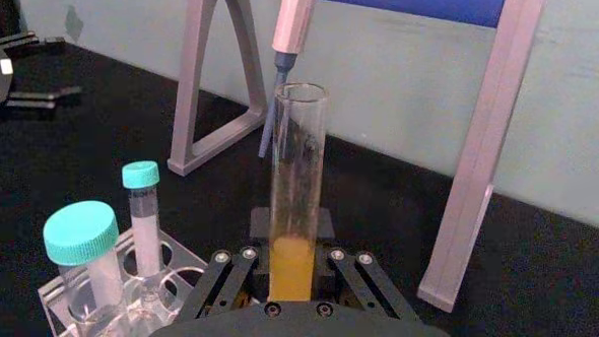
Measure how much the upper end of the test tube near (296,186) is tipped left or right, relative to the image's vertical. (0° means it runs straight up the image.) 4 degrees right
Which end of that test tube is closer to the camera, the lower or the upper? The upper end
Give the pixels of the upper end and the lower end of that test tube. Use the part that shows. (302,83) and (289,301)
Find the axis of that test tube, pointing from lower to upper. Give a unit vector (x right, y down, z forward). (0.06, -0.85, -0.52)
